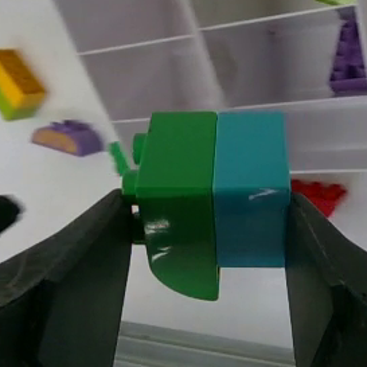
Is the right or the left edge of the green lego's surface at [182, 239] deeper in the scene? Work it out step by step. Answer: Normal (right, down, forward): x=-0.11, y=0.64, z=-0.76
Result: The left edge.
